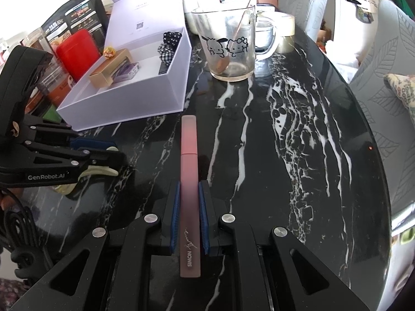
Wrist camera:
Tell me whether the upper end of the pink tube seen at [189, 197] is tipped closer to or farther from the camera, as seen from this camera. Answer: farther from the camera
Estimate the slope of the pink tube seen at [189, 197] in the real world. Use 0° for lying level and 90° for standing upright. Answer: 5 degrees
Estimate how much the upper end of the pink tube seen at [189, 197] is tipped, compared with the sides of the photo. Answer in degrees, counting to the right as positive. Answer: -1
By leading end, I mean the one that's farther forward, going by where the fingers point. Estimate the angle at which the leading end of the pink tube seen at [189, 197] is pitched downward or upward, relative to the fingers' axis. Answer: upward by 41 degrees
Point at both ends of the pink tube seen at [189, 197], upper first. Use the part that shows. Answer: [188, 115] and [190, 277]
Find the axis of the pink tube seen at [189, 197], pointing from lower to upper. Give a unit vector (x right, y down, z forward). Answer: (-0.07, -0.88, 0.48)
